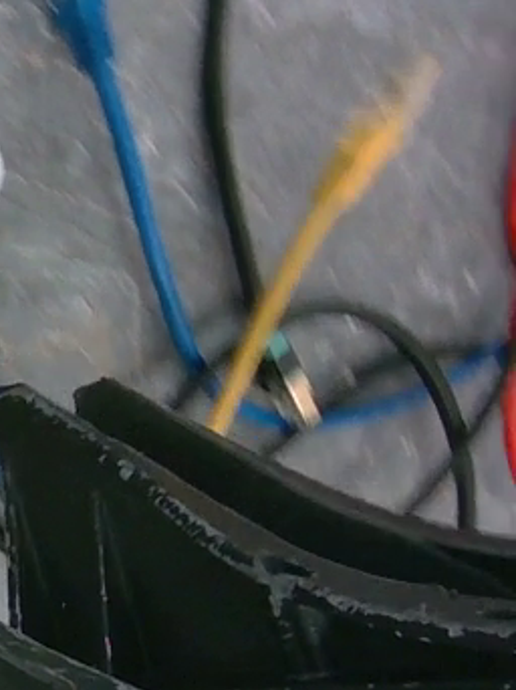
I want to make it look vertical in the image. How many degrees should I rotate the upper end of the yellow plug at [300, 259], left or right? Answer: turn it left by 30 degrees
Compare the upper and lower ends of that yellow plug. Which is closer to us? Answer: lower
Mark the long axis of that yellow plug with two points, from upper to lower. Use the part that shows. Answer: [419, 57] and [204, 426]
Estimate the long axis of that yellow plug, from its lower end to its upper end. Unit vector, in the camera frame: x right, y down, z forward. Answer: [0.38, -0.82, 0.44]
